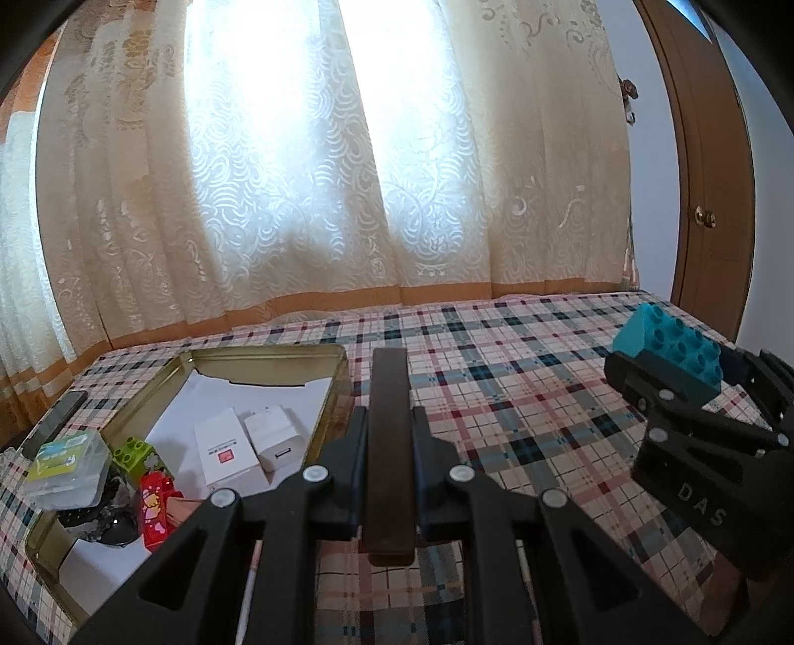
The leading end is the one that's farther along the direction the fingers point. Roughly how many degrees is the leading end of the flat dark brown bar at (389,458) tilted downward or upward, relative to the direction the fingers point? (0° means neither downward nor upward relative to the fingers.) up by 21°
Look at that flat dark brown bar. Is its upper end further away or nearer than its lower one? further away
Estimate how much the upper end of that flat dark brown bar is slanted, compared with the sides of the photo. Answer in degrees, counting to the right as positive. 1
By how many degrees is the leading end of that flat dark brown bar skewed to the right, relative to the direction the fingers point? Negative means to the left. 2
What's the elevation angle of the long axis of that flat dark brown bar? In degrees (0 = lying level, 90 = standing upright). 9°
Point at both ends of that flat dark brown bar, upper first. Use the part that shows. (391,347) and (387,566)
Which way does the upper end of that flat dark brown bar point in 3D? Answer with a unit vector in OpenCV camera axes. [-0.01, -0.55, 0.84]
